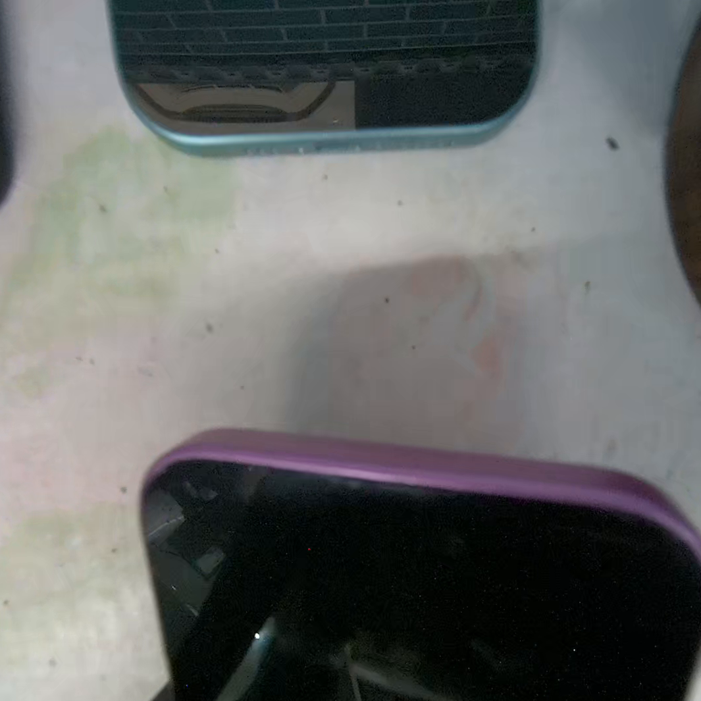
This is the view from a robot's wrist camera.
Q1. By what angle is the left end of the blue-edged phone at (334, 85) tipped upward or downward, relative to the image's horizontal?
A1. 1 deg down

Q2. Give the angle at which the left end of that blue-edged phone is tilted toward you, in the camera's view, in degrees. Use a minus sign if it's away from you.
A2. -1

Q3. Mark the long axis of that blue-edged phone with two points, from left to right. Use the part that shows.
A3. (124, 90) and (533, 81)

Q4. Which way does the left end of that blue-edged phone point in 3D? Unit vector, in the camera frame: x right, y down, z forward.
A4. x=-1.00, y=0.05, z=0.02

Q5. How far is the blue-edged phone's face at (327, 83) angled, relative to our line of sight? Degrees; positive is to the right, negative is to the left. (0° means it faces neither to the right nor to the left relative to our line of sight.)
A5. -3

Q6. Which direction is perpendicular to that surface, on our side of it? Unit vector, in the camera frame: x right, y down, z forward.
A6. x=-0.01, y=0.10, z=-1.00

